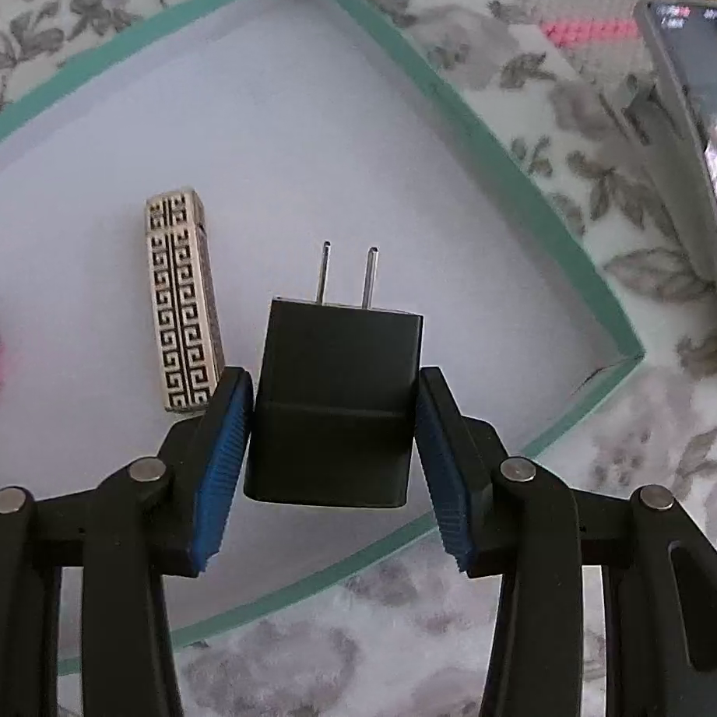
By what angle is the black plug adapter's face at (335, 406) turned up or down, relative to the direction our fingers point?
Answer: up by 30 degrees
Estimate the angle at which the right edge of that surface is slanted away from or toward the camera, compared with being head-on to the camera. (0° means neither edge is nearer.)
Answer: away by 6 degrees
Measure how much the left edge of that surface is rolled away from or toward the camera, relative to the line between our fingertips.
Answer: toward by 4 degrees
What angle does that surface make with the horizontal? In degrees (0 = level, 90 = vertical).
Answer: 10 degrees
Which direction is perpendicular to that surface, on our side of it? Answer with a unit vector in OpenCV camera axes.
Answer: (0.15, -0.05, -0.99)
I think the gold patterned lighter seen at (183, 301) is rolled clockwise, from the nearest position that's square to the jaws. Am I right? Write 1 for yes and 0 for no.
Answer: 0
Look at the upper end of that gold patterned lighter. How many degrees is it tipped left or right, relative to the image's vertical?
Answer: left by 6 degrees
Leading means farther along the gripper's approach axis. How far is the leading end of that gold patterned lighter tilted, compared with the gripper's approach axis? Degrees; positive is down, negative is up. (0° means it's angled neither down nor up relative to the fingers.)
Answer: -55
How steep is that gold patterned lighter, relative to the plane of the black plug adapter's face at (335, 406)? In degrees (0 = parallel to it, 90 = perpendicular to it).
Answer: 6 degrees
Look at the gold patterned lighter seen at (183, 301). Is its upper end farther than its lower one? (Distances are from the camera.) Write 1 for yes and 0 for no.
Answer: 1
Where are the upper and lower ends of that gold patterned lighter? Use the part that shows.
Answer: (174, 189) and (199, 413)
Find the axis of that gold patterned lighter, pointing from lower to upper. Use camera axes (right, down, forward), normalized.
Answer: (-0.21, -0.97, 0.12)
